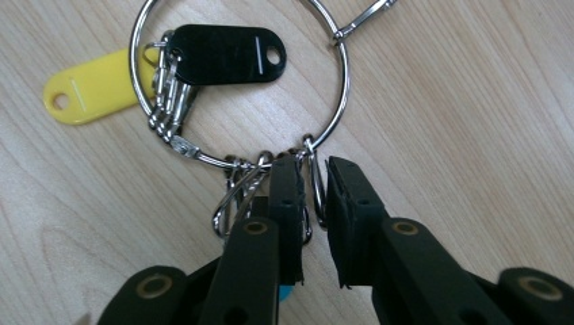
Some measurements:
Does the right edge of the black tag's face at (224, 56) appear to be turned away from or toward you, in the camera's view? Away.
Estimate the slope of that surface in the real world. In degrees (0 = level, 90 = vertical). 14°.
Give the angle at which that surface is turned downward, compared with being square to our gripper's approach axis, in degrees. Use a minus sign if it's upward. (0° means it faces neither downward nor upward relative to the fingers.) -16
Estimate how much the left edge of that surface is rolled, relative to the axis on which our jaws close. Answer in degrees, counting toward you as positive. 21
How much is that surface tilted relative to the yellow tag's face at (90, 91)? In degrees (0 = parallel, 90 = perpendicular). 16°.
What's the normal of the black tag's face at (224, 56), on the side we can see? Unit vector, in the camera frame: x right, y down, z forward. x=0.36, y=0.04, z=-0.93
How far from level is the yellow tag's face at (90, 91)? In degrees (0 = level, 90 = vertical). 2°.
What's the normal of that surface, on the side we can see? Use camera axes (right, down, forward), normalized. x=0.11, y=-0.05, z=-0.99
